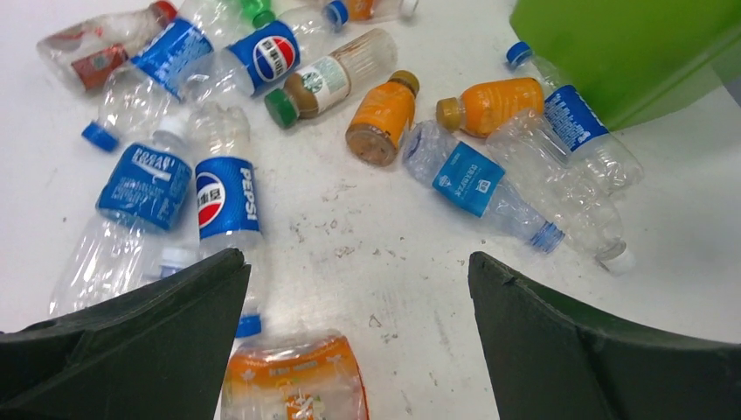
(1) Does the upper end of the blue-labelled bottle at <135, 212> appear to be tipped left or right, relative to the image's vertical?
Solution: right
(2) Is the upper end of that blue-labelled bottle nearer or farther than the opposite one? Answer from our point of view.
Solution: farther
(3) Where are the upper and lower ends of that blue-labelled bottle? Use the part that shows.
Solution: <185, 115> and <79, 323>
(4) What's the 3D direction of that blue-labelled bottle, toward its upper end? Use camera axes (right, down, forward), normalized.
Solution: x=0.23, y=-0.89, z=0.38
